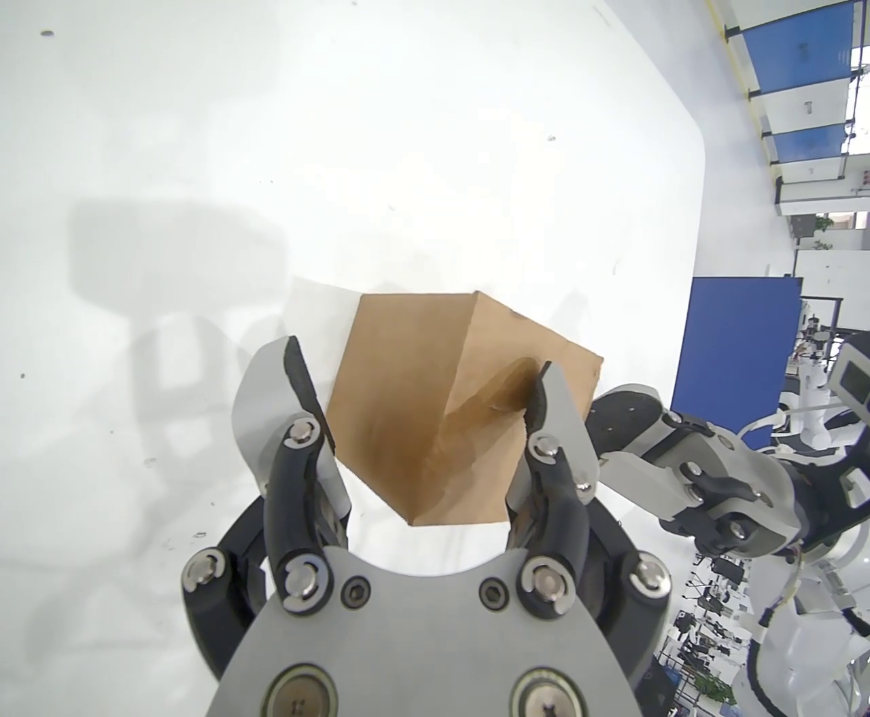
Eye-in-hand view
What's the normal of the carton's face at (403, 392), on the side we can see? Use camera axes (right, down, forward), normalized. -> x=-0.70, y=-0.27, z=-0.66
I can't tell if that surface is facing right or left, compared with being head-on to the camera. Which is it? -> Left
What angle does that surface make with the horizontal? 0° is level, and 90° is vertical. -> 89 degrees
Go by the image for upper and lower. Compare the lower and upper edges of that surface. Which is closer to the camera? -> Lower
